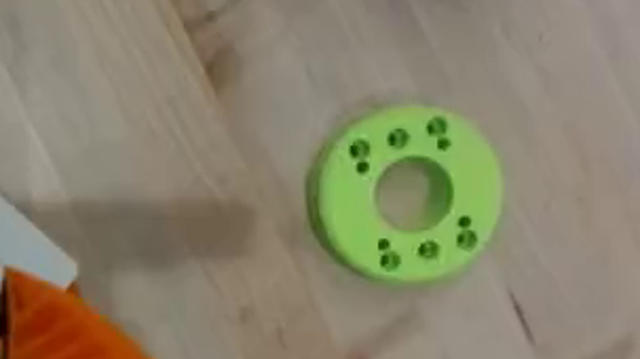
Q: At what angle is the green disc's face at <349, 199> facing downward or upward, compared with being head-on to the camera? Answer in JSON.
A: {"direction": "up", "degrees": 2}
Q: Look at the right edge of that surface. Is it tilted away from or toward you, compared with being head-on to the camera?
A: away
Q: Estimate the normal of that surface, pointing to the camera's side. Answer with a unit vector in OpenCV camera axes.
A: (0.36, -0.05, -0.93)
